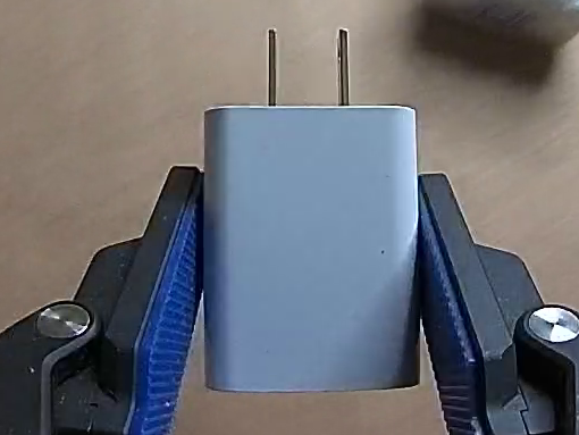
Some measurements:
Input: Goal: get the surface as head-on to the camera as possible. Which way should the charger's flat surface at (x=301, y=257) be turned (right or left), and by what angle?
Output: turn it left by 1°
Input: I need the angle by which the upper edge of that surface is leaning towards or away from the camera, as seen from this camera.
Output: away by 1°
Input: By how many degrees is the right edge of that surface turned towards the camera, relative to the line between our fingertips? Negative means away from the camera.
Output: -1
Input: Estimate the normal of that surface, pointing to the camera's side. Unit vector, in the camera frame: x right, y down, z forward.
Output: x=0.01, y=-0.07, z=-1.00
